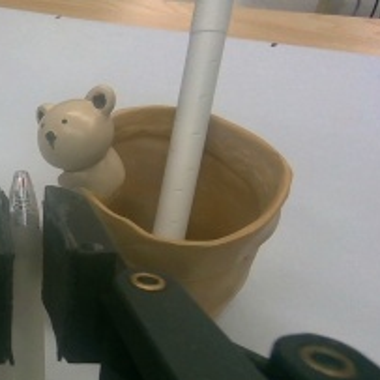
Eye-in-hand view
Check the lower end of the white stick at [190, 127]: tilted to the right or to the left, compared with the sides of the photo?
left
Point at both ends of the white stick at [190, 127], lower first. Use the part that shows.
[168, 238] and [214, 0]
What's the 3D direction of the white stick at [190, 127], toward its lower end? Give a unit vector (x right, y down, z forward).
(-0.17, 0.98, 0.08)
